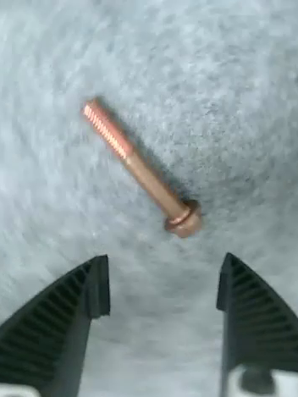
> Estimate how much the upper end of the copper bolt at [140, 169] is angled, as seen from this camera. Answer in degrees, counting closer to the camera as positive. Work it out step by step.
Ends: upper [86, 103]; lower [193, 233]
Axis, lower to upper (right, down, forward): [-0.61, -0.73, -0.31]
Result: 15
